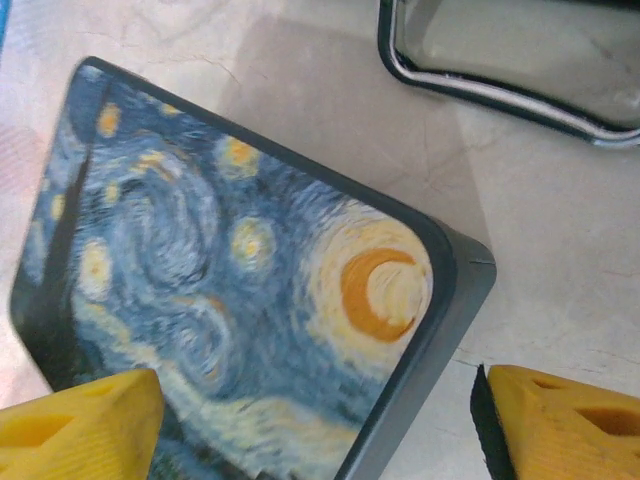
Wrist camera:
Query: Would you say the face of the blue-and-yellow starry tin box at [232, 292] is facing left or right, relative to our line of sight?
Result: left
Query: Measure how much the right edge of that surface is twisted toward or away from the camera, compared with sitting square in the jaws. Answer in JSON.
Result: {"direction": "toward", "degrees": 30}
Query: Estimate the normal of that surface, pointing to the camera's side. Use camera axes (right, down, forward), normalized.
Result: (-0.51, -0.07, -0.86)
